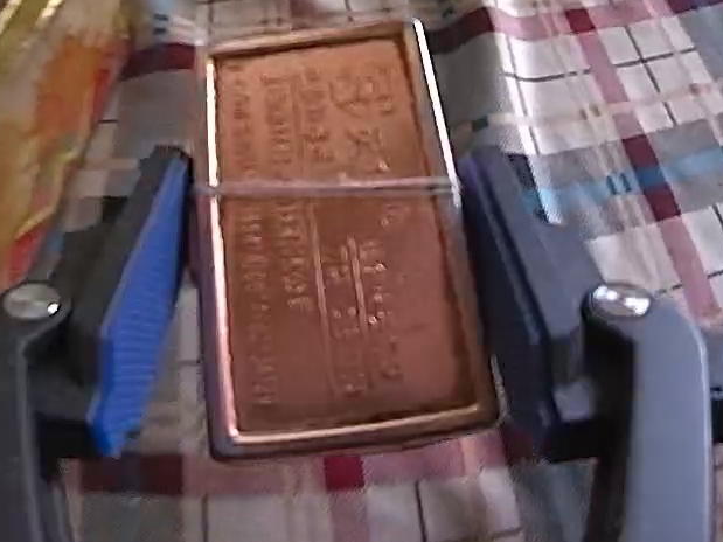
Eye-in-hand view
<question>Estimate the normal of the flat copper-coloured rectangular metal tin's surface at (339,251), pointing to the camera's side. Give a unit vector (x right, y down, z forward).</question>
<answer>x=-0.03, y=-0.31, z=-0.95</answer>
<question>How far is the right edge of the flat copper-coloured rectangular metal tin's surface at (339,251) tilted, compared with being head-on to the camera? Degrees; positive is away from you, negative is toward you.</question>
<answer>-4</answer>
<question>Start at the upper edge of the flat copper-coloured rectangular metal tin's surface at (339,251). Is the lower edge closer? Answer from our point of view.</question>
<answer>yes</answer>
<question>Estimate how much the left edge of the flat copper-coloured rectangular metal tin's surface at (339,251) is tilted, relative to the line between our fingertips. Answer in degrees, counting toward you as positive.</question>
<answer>-5</answer>
